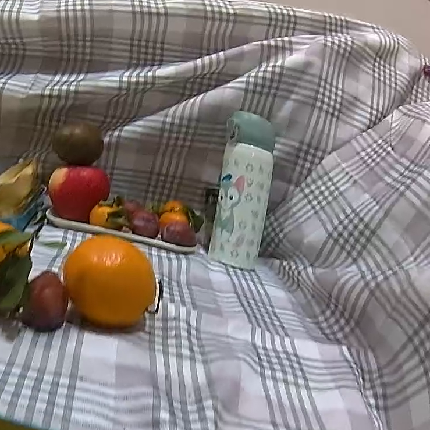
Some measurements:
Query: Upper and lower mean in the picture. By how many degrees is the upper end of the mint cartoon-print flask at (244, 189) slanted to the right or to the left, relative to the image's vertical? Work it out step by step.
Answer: Ends: upper (254, 114); lower (229, 264)
Result: To the right by 10 deg
